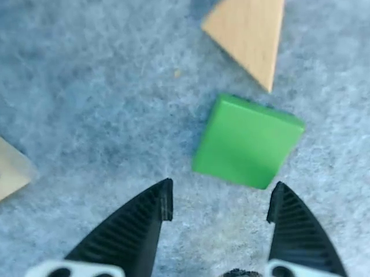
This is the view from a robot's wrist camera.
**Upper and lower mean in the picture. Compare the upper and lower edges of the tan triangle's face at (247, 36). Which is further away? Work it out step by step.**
Normal (right, down, forward): (-0.13, 0.64, -0.75)
Result: Lower

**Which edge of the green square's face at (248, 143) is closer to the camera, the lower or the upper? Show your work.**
Normal (right, down, forward): (-0.06, 0.52, -0.85)
Result: Upper

